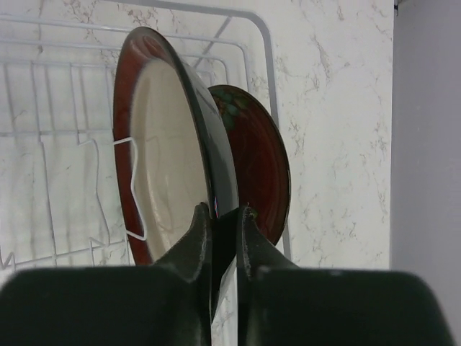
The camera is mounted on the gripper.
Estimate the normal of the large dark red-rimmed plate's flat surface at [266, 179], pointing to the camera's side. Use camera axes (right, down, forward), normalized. [-0.54, 0.10, -0.83]
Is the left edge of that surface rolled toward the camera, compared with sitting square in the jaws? No
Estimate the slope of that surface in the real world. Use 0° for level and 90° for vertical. 60°
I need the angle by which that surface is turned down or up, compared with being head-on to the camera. Down by 7°
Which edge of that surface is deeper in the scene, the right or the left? Left
